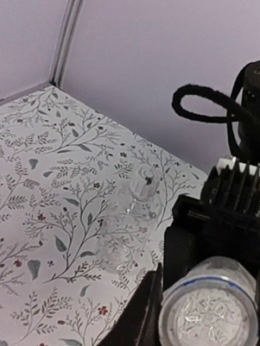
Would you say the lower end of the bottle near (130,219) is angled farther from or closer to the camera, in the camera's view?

closer

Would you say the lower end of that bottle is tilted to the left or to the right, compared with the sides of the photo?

left

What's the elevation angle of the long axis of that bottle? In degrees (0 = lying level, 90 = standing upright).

0 degrees

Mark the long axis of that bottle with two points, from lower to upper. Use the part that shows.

(109,271) and (152,167)

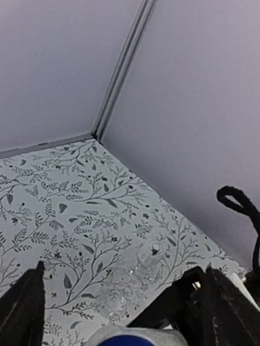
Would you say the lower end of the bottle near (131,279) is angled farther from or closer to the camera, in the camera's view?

closer

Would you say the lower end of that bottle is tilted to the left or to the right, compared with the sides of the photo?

left

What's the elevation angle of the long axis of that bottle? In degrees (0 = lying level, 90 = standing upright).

0 degrees

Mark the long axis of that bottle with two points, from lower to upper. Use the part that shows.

(106,319) and (154,239)

